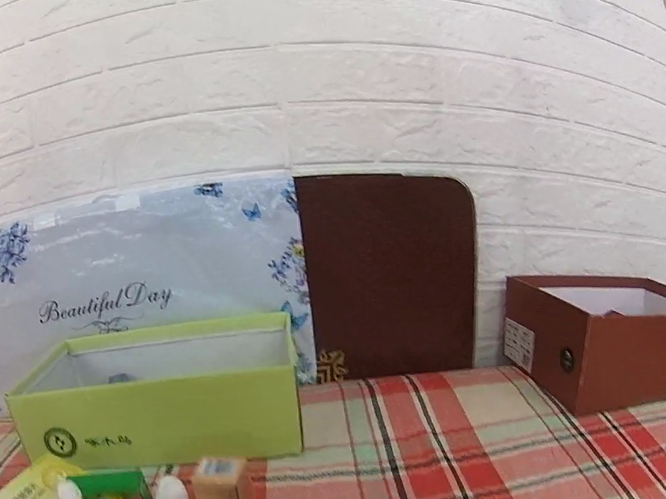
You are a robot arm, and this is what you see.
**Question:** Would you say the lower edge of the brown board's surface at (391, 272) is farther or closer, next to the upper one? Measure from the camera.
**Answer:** farther

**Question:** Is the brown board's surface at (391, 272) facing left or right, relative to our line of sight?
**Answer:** right

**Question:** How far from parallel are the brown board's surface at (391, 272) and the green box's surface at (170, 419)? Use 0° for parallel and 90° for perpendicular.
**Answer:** 6 degrees

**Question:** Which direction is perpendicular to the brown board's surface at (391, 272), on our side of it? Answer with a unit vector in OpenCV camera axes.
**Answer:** x=0.14, y=0.10, z=-0.99

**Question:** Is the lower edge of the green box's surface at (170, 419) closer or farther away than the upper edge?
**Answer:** farther away

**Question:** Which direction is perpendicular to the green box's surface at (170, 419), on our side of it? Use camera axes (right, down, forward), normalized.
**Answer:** x=0.13, y=0.20, z=-0.97

